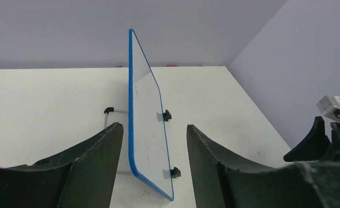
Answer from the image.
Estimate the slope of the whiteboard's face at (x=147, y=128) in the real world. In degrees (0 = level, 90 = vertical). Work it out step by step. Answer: Normal (right, down, forward): x=0.97, y=-0.23, z=-0.10
Up: x=0.44, y=-0.59, z=-0.68
Result: 51°
